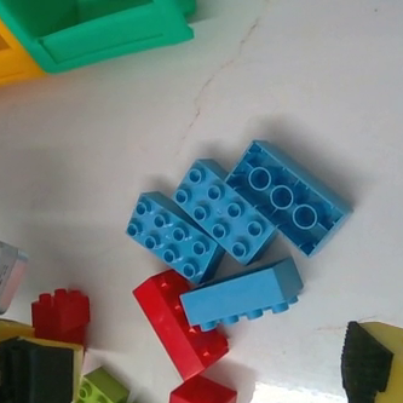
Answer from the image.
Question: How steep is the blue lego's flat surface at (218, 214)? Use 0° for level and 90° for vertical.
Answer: 2 deg

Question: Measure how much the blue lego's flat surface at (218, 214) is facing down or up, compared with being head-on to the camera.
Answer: 8 deg down

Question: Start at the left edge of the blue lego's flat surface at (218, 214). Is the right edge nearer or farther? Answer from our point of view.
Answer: Nearer

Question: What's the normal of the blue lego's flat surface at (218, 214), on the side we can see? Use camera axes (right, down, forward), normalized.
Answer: [-0.51, 0.10, -0.85]

